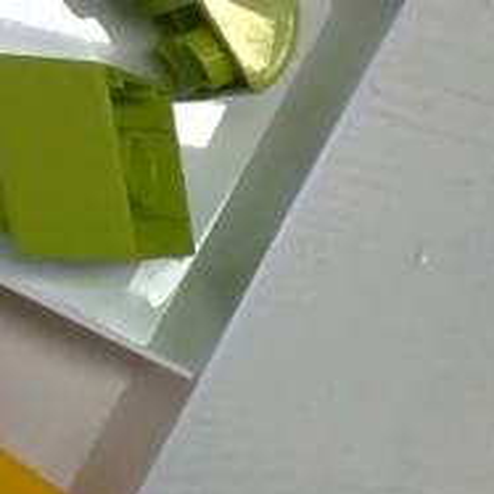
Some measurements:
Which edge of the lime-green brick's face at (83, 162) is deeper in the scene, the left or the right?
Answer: The left edge
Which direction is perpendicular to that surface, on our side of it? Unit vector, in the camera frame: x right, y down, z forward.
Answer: (-0.26, 0.03, -0.97)
